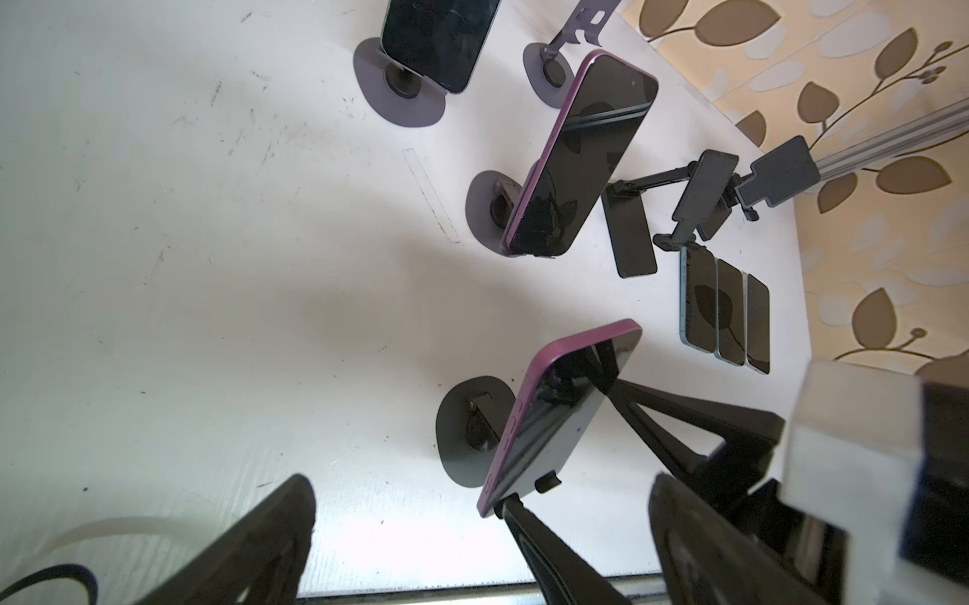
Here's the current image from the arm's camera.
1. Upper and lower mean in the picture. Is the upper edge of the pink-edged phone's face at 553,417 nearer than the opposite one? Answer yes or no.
Yes.
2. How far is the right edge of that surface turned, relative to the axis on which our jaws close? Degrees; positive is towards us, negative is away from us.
-29
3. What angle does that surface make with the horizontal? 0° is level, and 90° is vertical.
47 degrees.
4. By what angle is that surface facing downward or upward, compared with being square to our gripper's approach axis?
Down by 15 degrees.
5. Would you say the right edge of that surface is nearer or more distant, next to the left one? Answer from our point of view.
More distant.
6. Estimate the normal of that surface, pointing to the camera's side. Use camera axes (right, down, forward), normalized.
(0.49, 0.59, -0.64)
